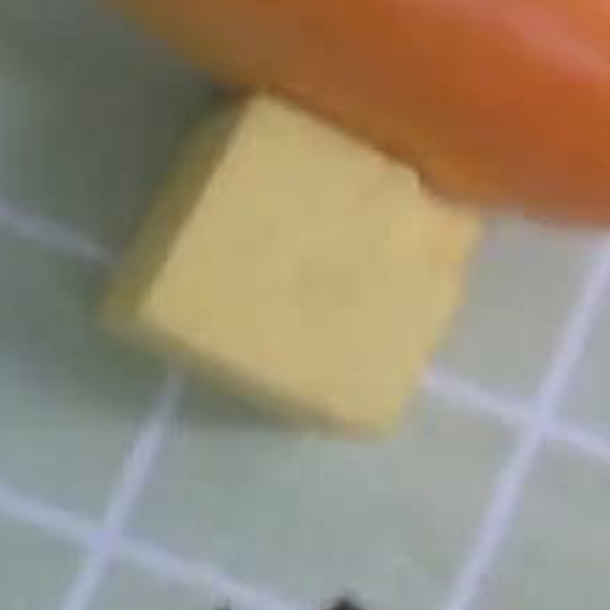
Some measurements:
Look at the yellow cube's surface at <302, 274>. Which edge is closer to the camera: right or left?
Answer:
the left edge
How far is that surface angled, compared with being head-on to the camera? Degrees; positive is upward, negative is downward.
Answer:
1
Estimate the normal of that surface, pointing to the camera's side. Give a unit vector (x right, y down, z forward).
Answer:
x=0.24, y=-0.01, z=-0.97
